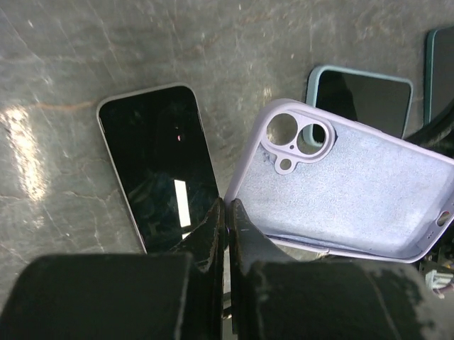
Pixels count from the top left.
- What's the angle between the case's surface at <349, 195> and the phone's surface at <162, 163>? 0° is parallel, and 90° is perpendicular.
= 17°
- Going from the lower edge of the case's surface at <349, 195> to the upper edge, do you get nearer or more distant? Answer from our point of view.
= Nearer
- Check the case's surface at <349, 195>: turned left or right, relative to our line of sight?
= Right
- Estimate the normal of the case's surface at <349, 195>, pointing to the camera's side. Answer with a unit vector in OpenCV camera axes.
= [0.23, 0.39, -0.89]
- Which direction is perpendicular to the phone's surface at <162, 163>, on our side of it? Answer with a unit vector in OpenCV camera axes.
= [0.45, 0.20, -0.87]
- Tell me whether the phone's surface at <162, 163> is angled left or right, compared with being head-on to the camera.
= Right
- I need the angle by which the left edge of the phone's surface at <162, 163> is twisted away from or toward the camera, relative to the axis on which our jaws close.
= Toward the camera by 28°
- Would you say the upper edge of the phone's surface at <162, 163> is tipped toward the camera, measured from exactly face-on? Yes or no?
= Yes
